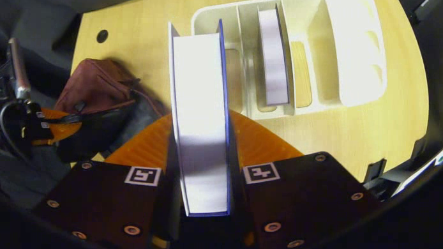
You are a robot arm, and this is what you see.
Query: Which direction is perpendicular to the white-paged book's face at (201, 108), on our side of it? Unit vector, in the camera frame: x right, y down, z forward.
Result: (0.05, 0.19, -0.98)
